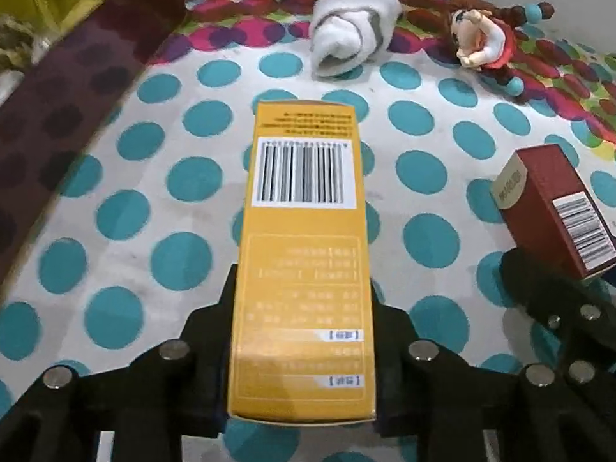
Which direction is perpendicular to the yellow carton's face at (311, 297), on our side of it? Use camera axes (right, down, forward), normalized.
[0.02, -0.47, -0.88]
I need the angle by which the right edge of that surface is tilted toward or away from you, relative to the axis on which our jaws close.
1° toward me
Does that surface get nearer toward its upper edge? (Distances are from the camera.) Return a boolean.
false
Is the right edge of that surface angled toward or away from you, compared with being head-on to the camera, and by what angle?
2° away from me
